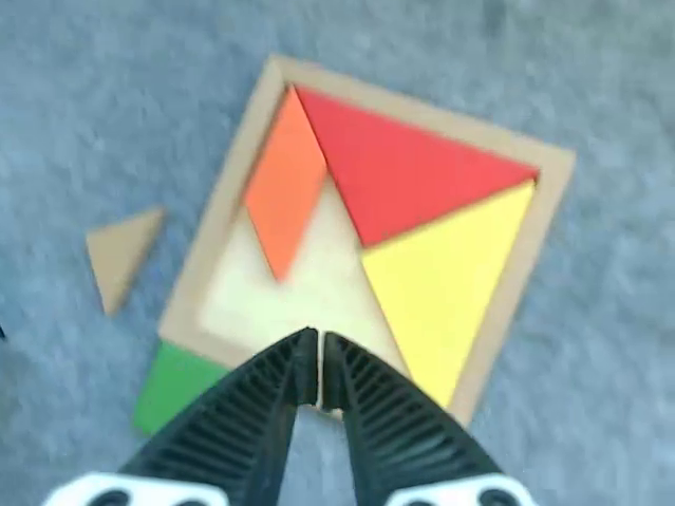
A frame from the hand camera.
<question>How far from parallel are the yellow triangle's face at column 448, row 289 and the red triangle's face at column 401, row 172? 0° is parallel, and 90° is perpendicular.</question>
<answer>2 degrees</answer>
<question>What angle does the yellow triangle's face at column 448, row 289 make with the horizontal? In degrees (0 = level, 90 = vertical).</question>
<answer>2 degrees</answer>
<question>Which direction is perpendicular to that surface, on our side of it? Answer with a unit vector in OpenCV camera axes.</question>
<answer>[-0.13, -0.05, -0.99]</answer>
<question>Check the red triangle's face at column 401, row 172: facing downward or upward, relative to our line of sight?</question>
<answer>up</answer>
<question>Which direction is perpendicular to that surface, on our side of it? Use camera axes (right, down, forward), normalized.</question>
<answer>[-0.14, -0.08, -0.99]</answer>
